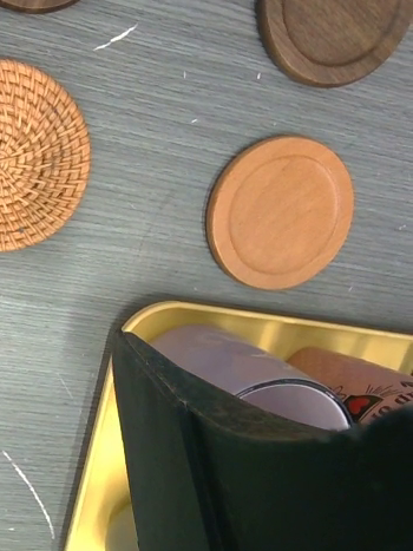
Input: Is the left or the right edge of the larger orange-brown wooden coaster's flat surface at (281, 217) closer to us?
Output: left
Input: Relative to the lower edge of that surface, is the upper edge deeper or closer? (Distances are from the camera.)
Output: closer
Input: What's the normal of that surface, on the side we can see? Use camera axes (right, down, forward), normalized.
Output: (0.46, 0.24, -0.86)
